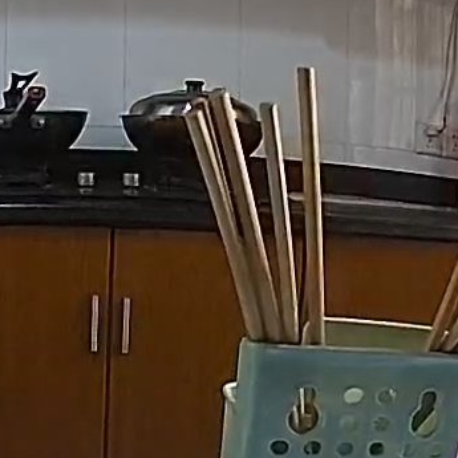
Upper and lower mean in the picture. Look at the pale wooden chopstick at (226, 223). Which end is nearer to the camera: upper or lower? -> upper
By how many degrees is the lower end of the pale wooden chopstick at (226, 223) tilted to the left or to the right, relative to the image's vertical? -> 15 degrees right
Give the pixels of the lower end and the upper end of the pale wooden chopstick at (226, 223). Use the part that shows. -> (257, 341) and (192, 106)
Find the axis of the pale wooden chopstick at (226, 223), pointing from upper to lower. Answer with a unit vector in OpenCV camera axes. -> (0.22, 0.86, 0.45)
